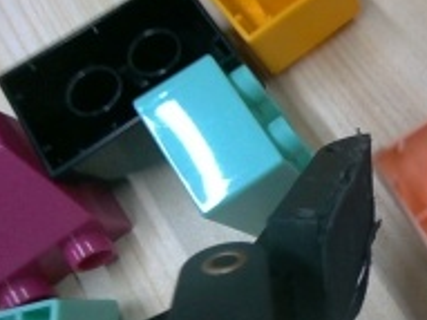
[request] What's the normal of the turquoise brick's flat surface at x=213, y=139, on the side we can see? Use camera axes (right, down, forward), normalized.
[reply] (-0.42, -0.29, -0.86)
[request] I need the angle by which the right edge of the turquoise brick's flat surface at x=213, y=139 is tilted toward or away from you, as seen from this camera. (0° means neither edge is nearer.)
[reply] Toward by 26°.
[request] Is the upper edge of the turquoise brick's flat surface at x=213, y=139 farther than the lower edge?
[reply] Yes.
